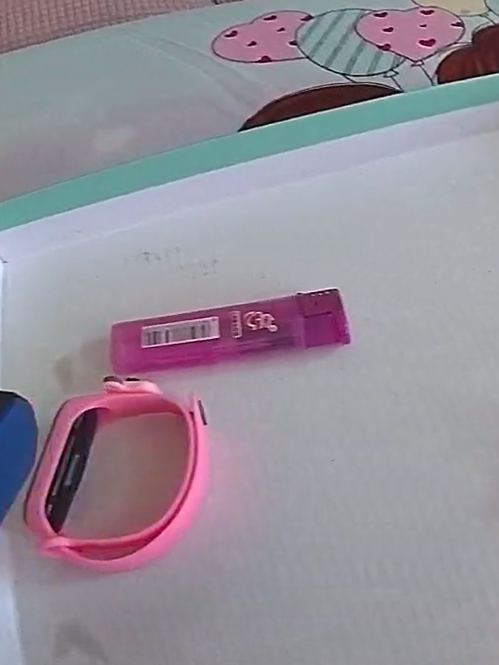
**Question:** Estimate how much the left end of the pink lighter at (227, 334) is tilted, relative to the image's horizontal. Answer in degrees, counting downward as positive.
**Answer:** 9

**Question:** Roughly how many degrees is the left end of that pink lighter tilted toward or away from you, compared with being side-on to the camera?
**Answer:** 7° away

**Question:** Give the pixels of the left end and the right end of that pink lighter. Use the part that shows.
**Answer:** (109, 352) and (346, 313)

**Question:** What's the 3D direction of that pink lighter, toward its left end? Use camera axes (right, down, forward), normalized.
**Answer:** x=-0.98, y=0.17, z=0.07

